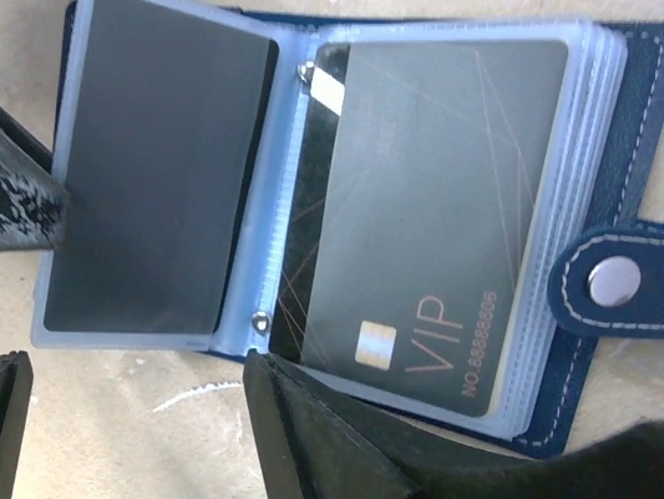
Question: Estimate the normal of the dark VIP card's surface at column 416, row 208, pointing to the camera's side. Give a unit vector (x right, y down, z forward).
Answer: (-0.27, 0.05, -0.96)

